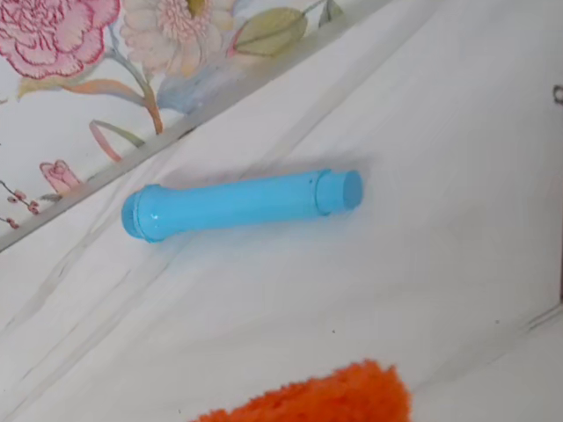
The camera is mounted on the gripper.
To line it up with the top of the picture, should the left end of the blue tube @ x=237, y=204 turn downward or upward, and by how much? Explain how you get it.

Ends: left x=122, y=219; right x=363, y=188
Result: turn it upward by 7°

